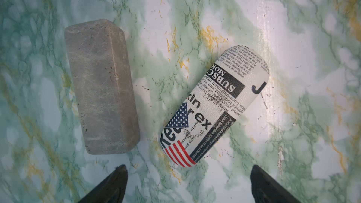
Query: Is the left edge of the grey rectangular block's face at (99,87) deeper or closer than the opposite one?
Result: deeper
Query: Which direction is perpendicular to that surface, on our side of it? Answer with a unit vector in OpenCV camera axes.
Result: [-0.19, 0.12, -0.97]
